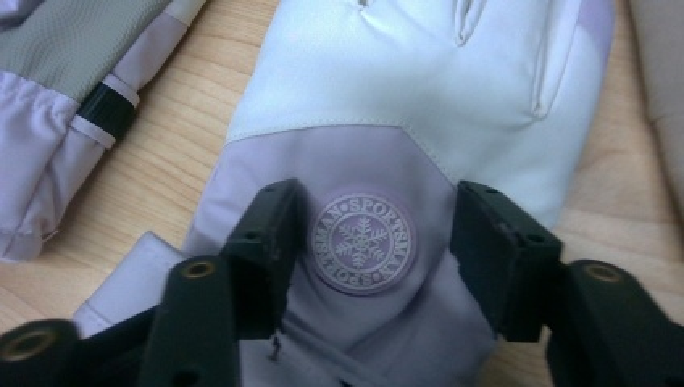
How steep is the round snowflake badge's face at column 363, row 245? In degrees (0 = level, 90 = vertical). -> 19 deg
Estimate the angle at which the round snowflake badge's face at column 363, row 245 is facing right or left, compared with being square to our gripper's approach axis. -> 5 deg left
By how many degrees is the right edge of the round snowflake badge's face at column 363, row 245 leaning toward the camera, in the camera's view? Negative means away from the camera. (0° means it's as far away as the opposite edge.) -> 1
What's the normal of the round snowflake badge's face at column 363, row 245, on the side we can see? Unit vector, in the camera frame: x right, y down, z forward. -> (-0.08, -0.02, -1.00)
